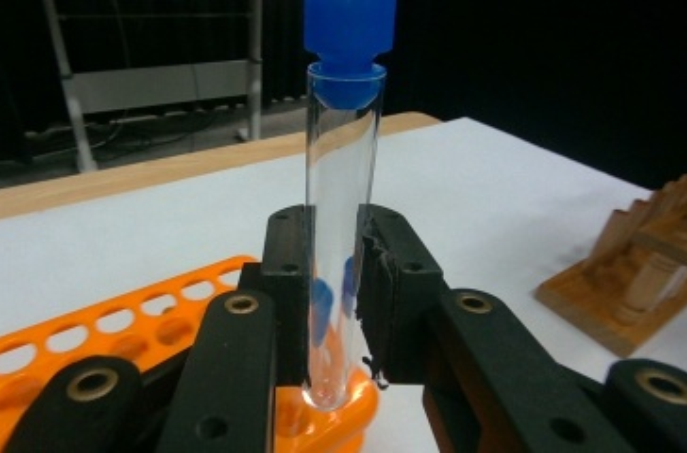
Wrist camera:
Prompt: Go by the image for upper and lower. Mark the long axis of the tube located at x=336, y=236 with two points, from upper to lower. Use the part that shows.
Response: x=347, y=63 and x=325, y=410

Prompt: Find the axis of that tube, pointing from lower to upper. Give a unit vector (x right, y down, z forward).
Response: [0.06, -0.85, -0.53]

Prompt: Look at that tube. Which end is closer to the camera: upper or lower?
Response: the upper end

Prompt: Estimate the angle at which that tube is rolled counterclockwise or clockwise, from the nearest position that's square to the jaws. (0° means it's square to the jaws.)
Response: 0 deg

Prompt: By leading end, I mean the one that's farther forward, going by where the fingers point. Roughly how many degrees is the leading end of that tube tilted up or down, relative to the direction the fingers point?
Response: 75 deg down

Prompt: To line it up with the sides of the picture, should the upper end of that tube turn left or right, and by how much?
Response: turn it 4 deg left

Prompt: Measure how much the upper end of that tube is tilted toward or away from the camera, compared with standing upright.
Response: 2 deg away from the camera

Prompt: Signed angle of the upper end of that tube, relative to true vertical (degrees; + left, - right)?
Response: 5

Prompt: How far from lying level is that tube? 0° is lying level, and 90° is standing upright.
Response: 85 deg

